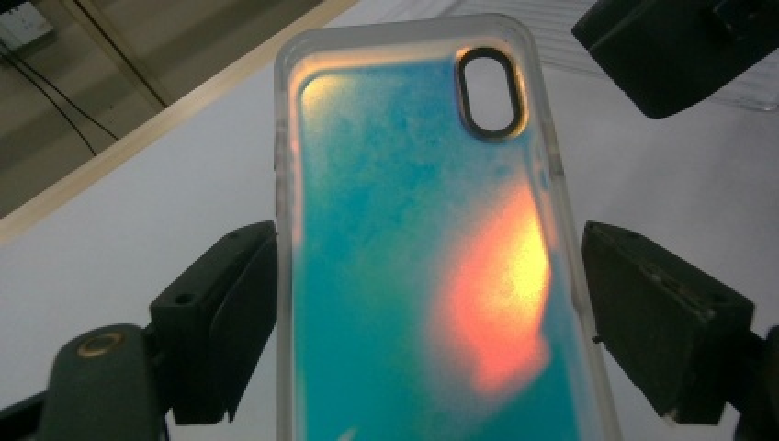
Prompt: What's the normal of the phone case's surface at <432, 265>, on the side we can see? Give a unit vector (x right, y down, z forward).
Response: [-0.01, -0.28, -0.96]

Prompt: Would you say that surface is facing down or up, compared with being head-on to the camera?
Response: Up

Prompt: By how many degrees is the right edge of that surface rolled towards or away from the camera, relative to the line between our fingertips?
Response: Towards the camera by 1 deg

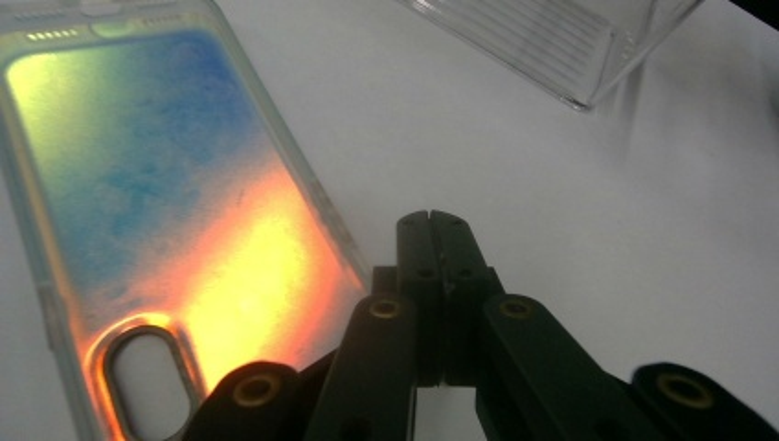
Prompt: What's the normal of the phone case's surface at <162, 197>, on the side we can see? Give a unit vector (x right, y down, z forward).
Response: [0.28, -0.45, -0.85]

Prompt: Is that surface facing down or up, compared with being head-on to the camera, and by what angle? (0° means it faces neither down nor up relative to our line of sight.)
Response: Up by 30 deg

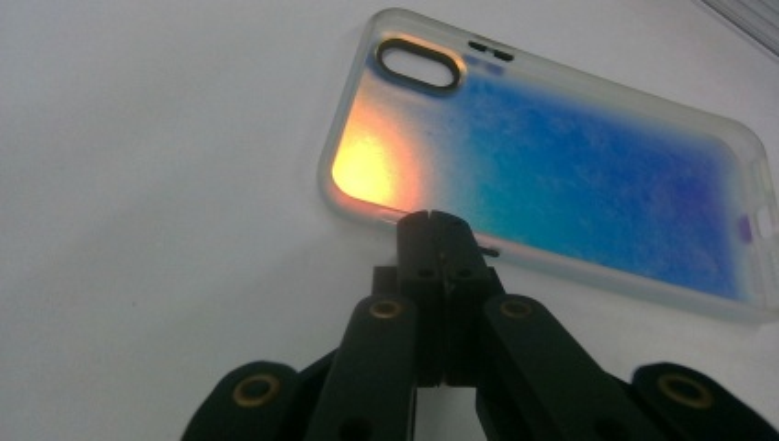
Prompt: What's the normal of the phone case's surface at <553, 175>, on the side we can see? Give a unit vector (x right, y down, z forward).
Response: [0.18, -0.35, -0.92]

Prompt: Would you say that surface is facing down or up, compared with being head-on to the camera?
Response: Up

